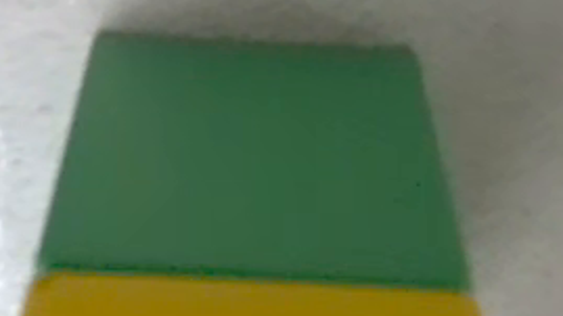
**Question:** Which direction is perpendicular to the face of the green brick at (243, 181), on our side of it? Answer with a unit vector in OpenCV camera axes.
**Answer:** x=0.07, y=-0.85, z=-0.52

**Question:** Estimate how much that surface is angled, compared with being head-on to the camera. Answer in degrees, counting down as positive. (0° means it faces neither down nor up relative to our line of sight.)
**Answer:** -57

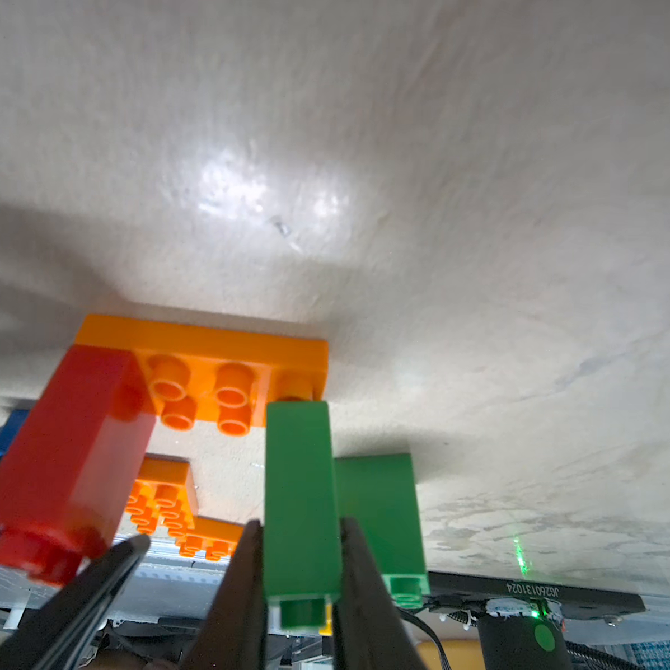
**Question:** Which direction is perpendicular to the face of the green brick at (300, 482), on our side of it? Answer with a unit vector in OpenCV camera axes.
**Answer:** x=0.08, y=-0.58, z=-0.81

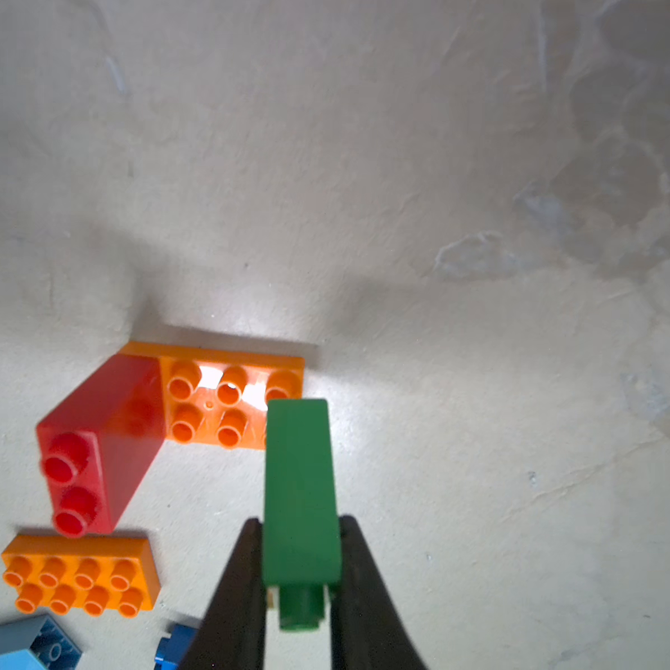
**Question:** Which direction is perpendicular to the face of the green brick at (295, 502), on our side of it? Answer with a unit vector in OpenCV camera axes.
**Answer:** x=0.09, y=-0.73, z=-0.67

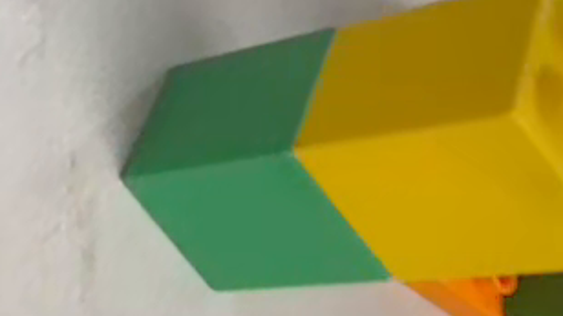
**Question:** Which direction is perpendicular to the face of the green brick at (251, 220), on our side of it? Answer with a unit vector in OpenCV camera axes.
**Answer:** x=-0.27, y=0.72, z=-0.64

